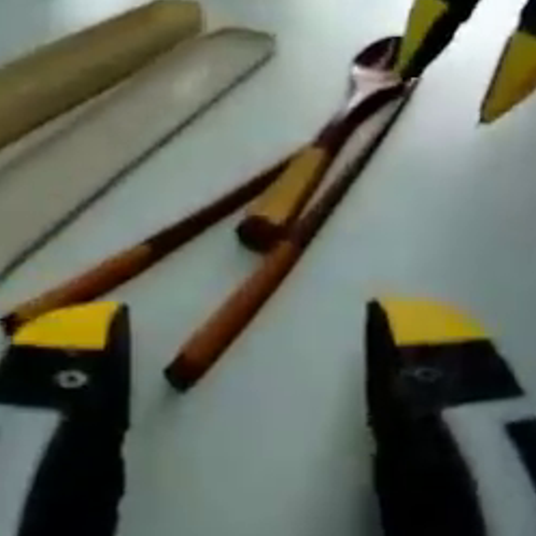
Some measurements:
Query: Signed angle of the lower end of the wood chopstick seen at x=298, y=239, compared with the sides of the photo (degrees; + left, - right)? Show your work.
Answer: Ends: lower x=170, y=383; upper x=415, y=84
Result: 39
